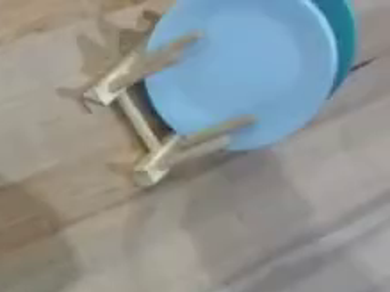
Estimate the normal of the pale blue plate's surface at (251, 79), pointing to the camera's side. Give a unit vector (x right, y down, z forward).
[-0.39, 0.45, -0.80]
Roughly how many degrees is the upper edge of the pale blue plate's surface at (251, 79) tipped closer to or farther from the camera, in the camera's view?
24 degrees closer
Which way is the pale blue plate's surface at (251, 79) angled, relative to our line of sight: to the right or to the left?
left
